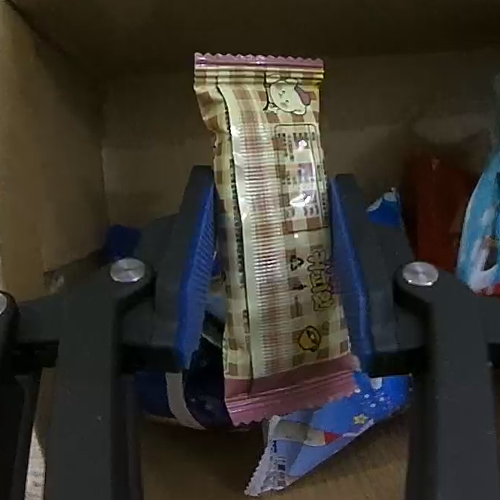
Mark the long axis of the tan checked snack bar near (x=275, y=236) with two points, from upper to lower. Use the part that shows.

(x=260, y=48) and (x=291, y=420)

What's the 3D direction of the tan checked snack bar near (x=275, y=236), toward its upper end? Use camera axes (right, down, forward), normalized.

x=-0.08, y=-0.99, z=-0.11

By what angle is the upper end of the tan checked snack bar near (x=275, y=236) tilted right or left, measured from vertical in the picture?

5° left

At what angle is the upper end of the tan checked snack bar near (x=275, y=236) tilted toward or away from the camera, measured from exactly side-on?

6° toward the camera

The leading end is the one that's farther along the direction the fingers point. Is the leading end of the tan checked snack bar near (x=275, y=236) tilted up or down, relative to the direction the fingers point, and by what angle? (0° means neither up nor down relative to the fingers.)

59° up

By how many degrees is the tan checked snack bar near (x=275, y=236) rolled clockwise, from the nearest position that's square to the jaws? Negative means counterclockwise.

-6

